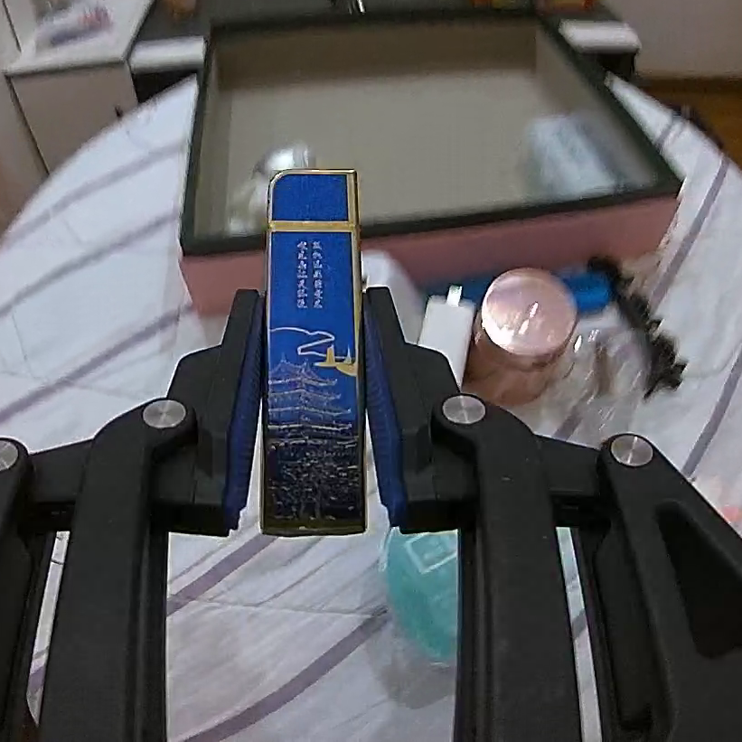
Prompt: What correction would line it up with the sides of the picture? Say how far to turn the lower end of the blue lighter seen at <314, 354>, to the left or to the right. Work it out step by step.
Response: Ends: lower <312, 537>; upper <314, 169>
Result: 0°

